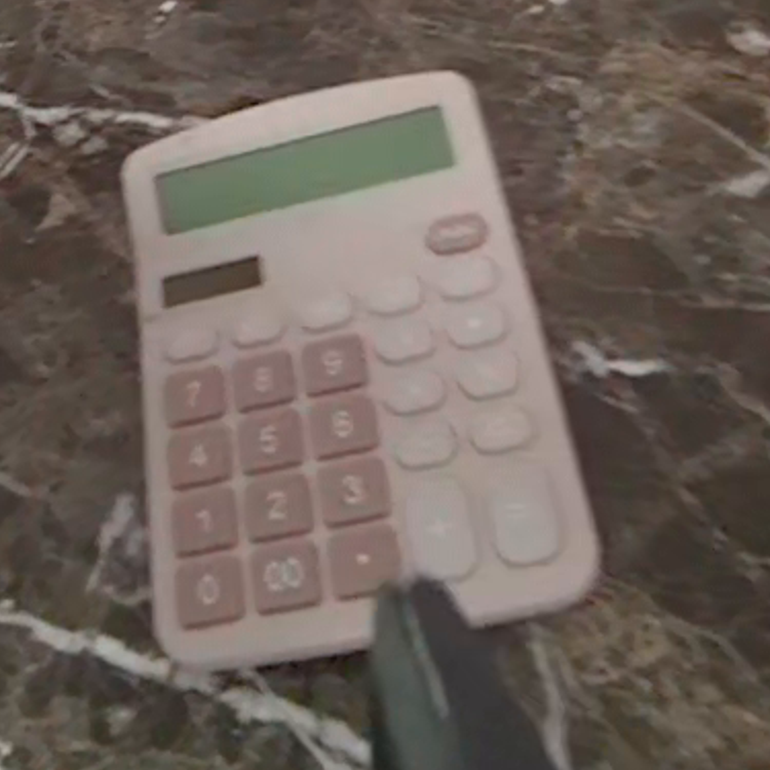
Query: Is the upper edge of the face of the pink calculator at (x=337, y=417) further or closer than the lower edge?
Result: Further
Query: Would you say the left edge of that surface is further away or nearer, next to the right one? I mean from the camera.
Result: Further away
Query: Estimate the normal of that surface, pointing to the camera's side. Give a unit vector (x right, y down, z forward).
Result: x=-0.19, y=-0.41, z=-0.89
